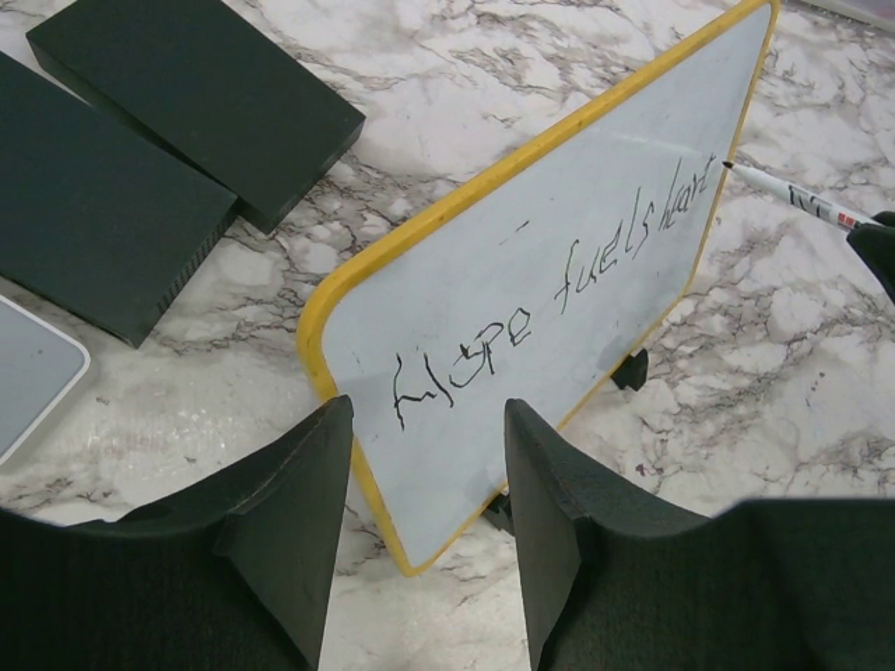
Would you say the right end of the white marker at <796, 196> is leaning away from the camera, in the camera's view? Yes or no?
no

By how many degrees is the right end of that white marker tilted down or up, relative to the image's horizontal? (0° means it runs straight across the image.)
25 deg down

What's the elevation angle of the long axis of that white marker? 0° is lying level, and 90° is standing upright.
33 deg

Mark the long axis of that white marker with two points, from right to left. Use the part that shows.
<876, 232> and <723, 162>

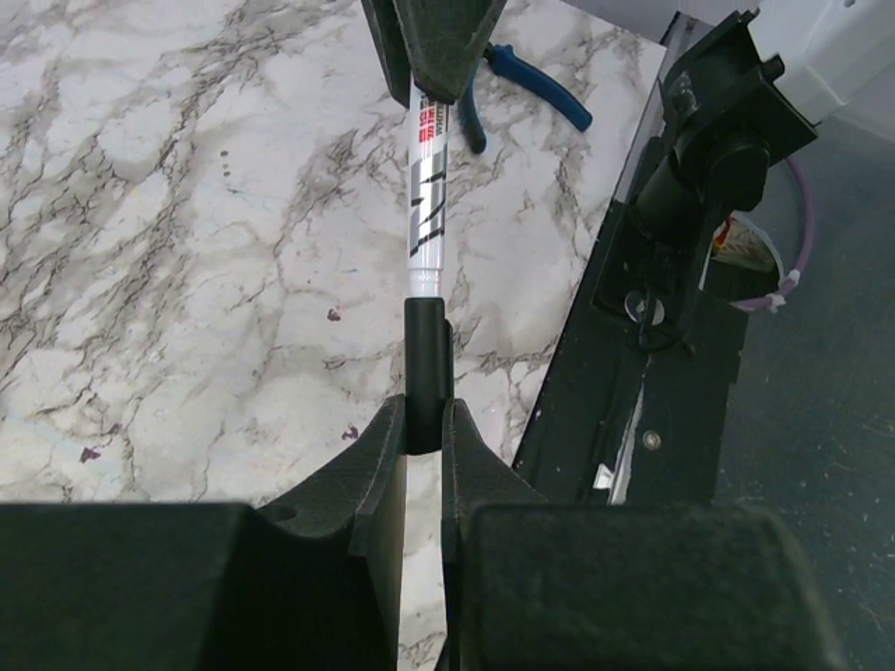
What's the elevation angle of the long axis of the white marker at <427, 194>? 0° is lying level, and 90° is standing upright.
36 deg

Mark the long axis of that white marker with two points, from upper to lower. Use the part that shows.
<431, 82> and <424, 297>

